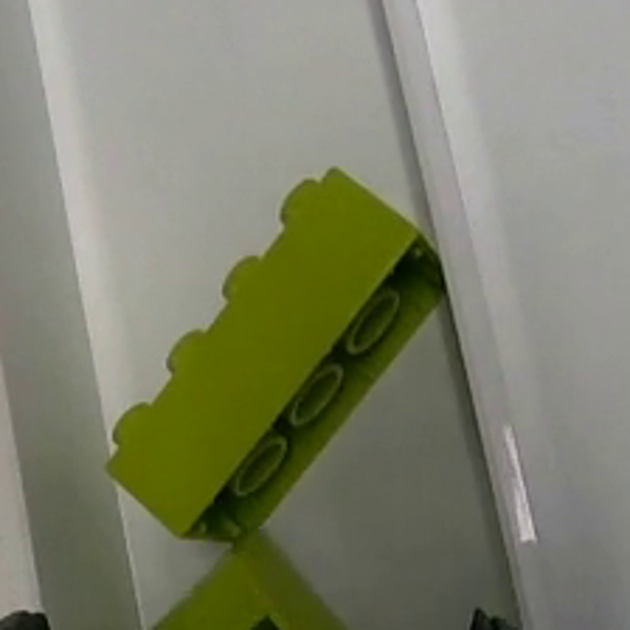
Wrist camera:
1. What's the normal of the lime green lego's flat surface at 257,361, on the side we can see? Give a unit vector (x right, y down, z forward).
(-0.30, -0.23, -0.92)
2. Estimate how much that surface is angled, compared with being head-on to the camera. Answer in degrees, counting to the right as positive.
-21
